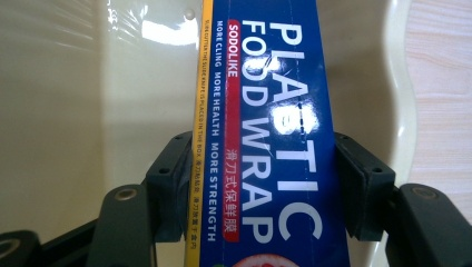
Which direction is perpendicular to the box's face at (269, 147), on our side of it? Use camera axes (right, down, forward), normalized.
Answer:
(0.07, -0.25, -0.97)
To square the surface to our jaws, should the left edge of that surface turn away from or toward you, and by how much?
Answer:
Turn it 4 degrees away from me
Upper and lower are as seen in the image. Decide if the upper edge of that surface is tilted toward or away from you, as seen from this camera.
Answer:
Away from me
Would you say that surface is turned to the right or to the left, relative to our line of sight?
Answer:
To the right
